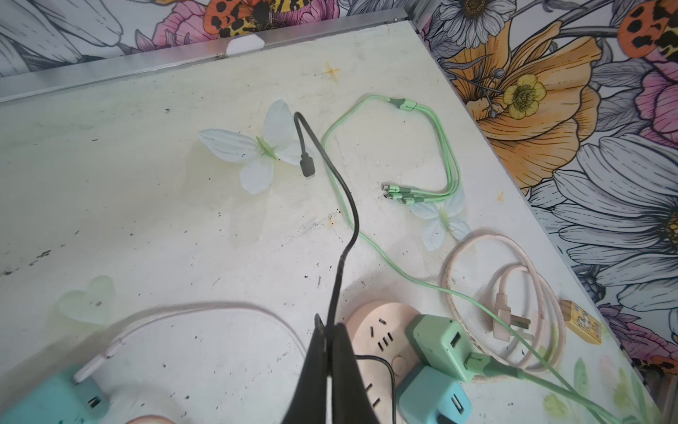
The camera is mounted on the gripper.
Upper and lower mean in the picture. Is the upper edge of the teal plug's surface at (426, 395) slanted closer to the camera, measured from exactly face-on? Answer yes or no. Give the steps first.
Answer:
Normal (right, down, forward): [-0.52, -0.85, 0.04]
Result: no
